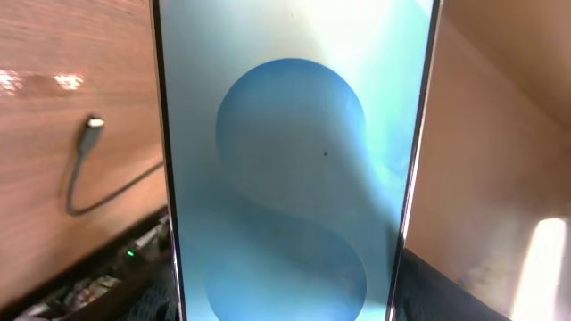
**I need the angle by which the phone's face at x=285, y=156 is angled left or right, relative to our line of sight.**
left by 1°

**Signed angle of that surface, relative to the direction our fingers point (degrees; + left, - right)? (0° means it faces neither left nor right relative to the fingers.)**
0

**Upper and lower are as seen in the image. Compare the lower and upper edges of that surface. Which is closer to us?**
the upper edge

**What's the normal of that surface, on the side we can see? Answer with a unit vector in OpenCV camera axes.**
(-0.01, 0.26, -0.97)

